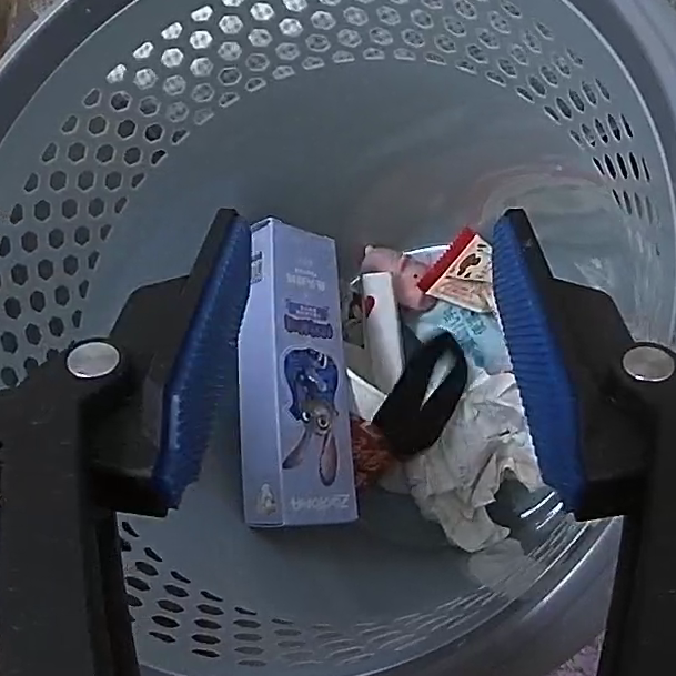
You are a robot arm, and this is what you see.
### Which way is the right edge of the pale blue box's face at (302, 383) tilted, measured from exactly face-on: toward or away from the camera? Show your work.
Normal (right, down, forward): [0.64, -0.24, -0.73]
Result: away

